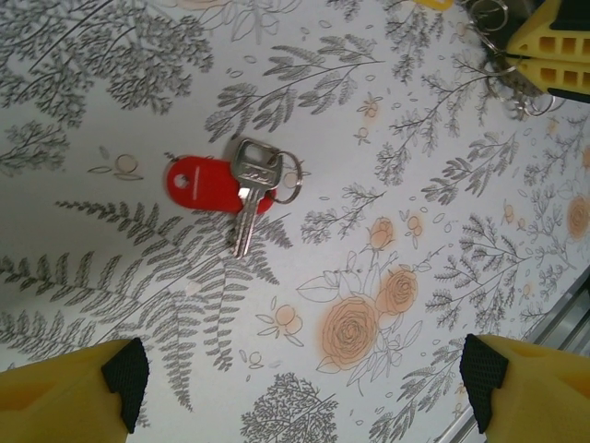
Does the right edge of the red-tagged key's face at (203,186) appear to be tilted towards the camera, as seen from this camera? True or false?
False
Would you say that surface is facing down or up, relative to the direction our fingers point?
Up
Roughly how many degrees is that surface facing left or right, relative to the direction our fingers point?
26° right
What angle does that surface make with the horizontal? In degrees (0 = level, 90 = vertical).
5°
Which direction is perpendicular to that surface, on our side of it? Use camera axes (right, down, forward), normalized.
x=0.39, y=0.05, z=-0.92
